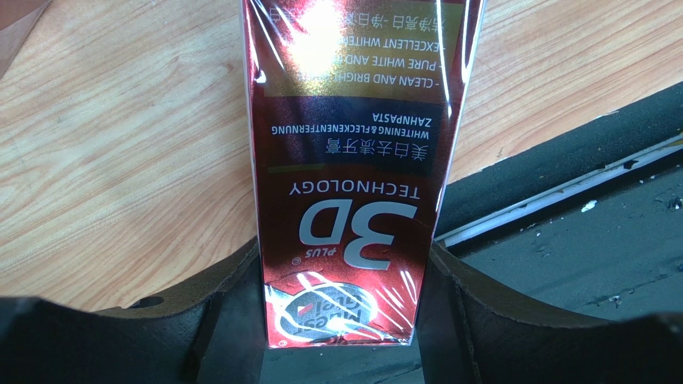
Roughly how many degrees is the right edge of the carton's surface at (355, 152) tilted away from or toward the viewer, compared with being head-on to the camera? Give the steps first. Normal (right, down, forward): (0.02, 0.42, -0.91)
Result: 4 deg away from the viewer
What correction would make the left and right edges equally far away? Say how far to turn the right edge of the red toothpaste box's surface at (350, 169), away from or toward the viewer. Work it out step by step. Normal (right, down, forward): (0.02, 0.42, -0.91)
Result: turn it 3 deg toward the viewer
